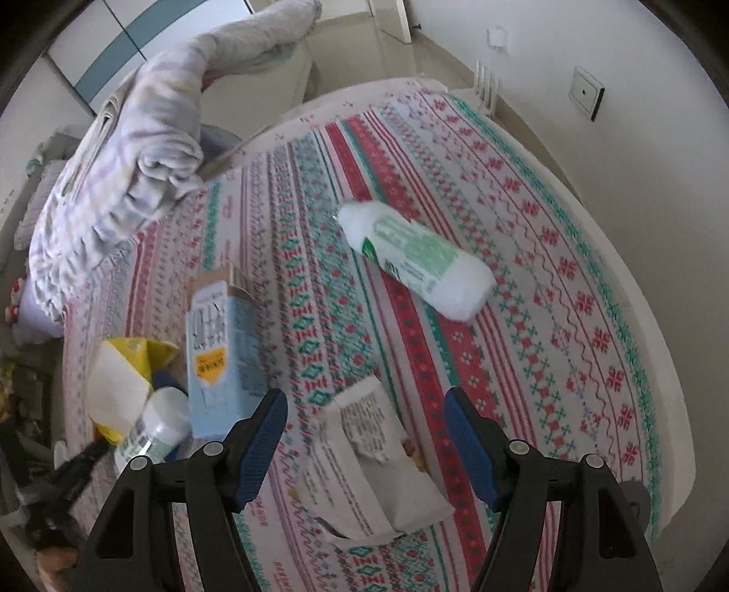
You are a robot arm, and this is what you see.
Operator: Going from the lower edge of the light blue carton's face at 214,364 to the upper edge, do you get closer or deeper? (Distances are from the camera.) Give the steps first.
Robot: Normal (right, down, forward): (-0.18, -0.40, -0.90)
Result: deeper
